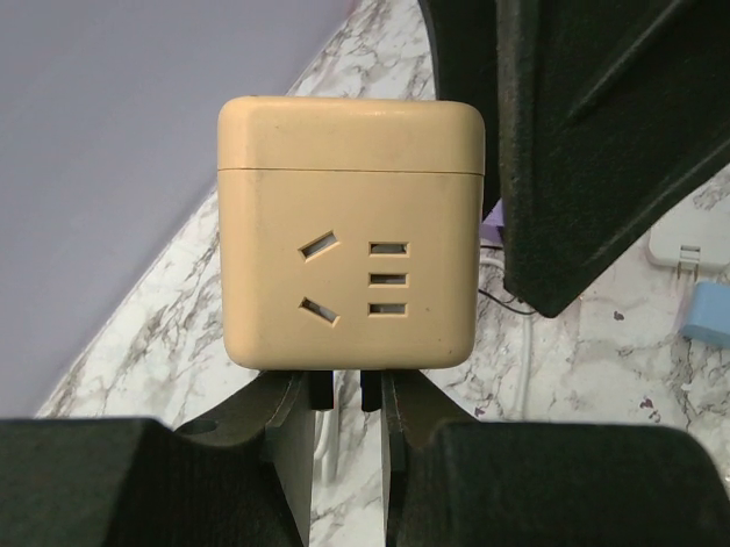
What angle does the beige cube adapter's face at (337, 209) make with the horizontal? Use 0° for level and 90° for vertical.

44°.

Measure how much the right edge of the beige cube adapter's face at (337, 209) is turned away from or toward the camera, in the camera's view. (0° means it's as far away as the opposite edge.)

0°.

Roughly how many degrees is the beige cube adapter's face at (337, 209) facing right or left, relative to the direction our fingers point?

5° right.

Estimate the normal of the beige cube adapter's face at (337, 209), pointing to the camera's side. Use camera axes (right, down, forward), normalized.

(0.05, 0.16, -0.99)

